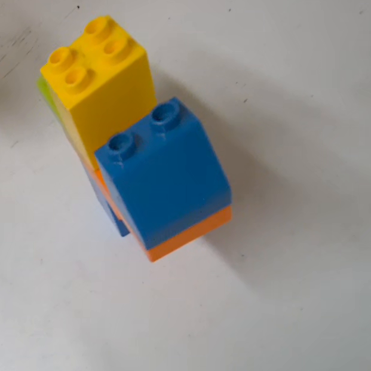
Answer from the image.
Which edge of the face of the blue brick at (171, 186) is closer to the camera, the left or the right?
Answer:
Left.
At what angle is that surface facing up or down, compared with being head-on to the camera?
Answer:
Down by 3°.
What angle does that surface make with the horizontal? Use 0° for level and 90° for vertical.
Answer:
47°.
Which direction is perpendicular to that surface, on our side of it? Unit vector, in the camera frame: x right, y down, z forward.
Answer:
x=0.38, y=0.06, z=-0.93
